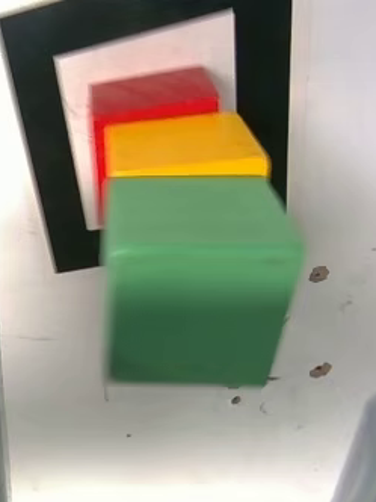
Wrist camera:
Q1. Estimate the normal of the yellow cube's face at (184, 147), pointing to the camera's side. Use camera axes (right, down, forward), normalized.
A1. [0.02, -0.88, -0.48]

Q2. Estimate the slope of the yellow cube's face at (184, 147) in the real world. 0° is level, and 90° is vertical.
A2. 90 degrees

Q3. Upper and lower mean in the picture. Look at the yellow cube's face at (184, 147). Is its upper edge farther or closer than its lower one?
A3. Farther

